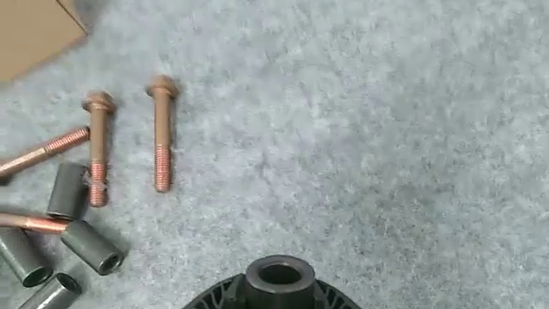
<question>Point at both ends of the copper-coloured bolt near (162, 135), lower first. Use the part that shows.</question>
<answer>(162, 191) and (162, 75)</answer>
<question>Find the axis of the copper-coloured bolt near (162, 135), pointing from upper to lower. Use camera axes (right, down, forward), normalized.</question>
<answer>(0.04, 0.94, -0.35)</answer>
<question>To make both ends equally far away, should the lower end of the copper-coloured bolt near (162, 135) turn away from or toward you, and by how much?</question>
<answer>turn it away from me by 23°</answer>
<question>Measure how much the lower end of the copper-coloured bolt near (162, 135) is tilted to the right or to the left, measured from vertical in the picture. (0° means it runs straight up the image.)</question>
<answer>0°</answer>
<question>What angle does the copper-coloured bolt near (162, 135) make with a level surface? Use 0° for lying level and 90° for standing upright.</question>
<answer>4°</answer>
